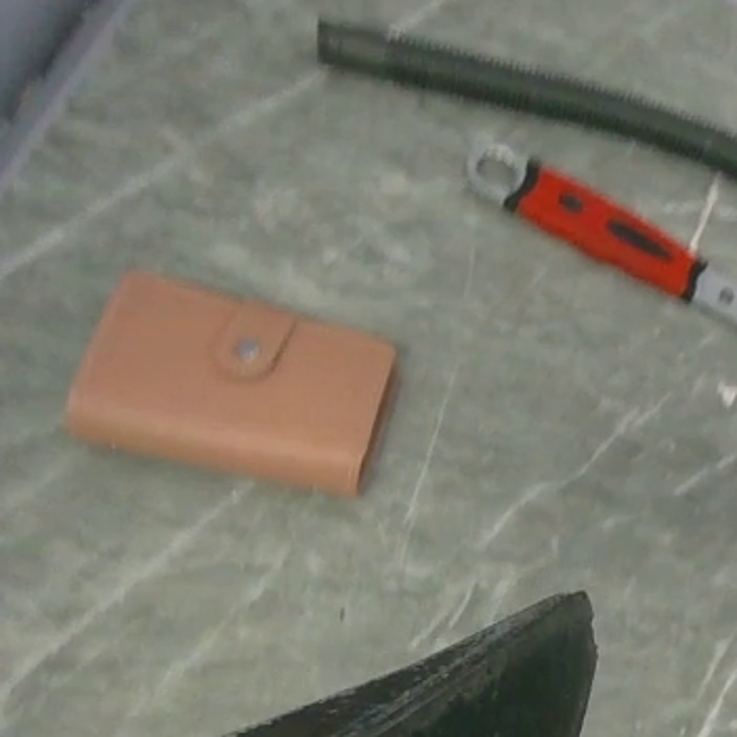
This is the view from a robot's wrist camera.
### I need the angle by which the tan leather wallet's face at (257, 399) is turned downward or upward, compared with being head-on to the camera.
19 degrees up

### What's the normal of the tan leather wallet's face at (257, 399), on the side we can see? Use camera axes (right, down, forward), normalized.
(-0.01, -0.35, -0.94)

